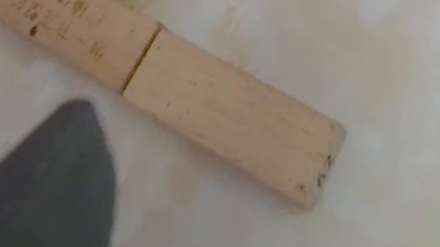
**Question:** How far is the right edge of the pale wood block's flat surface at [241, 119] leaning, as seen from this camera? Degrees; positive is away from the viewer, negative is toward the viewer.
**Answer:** -17

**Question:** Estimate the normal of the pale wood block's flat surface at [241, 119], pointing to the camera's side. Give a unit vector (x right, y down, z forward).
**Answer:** (-0.31, -0.17, -0.94)

